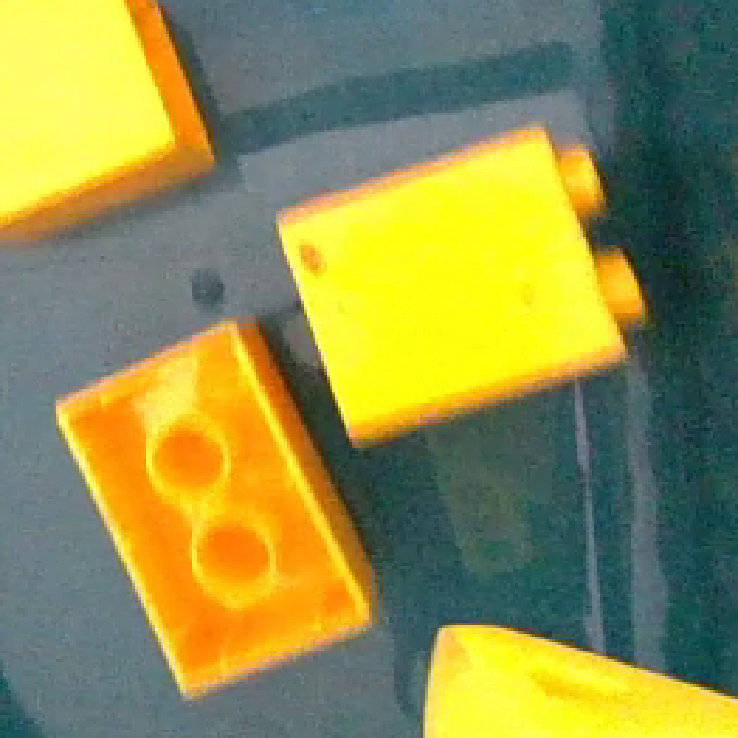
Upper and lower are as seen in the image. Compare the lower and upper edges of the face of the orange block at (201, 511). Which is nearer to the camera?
Upper.

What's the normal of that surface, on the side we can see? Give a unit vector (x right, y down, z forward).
(-0.01, 0.14, -0.99)

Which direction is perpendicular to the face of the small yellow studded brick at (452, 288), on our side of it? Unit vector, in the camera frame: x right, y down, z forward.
(-0.04, 0.08, -1.00)

